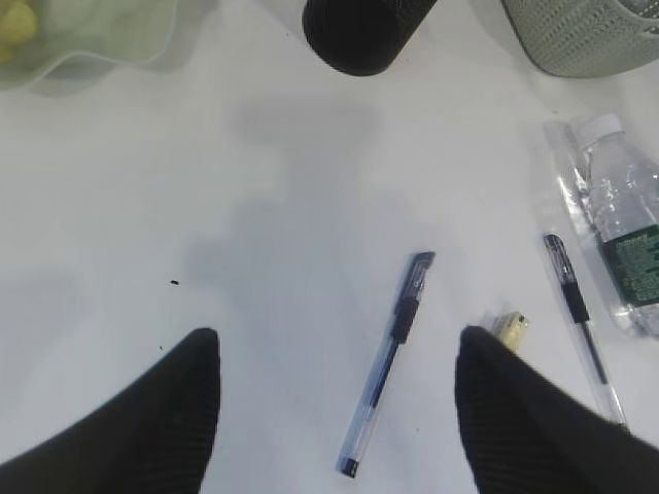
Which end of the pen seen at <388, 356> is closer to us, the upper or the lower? lower
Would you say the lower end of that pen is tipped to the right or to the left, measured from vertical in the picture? left
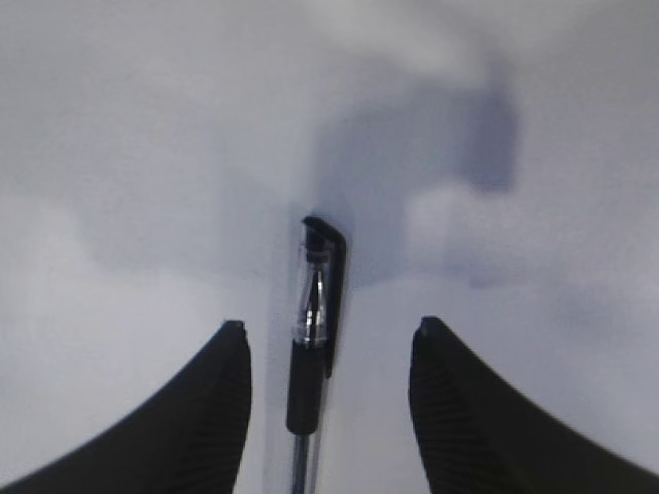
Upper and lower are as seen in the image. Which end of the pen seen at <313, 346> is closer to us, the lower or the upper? upper
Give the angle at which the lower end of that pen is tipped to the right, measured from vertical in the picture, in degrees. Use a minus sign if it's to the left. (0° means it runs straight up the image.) -7
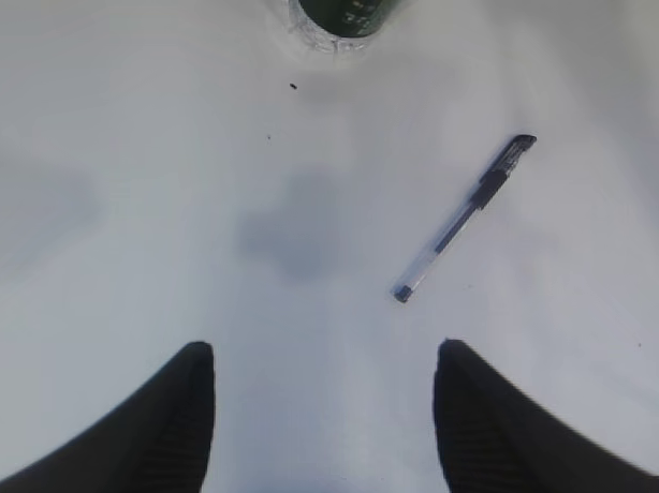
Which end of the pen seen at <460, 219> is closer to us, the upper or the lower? lower
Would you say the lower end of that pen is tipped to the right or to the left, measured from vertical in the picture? left
